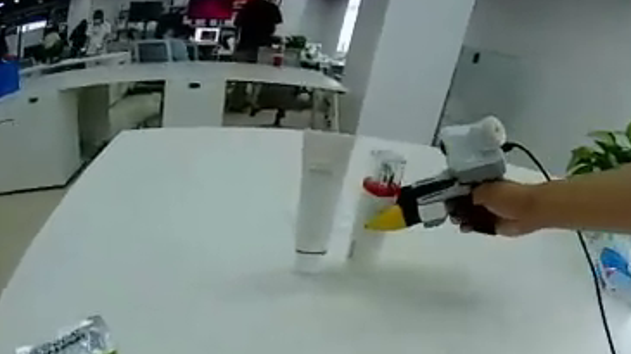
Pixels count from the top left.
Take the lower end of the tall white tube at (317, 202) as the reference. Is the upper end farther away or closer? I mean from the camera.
Closer

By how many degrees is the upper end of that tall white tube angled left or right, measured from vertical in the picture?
9° right

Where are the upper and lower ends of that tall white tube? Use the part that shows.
(329, 132) and (307, 272)

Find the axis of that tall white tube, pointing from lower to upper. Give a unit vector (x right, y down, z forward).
[0.14, -0.93, -0.33]

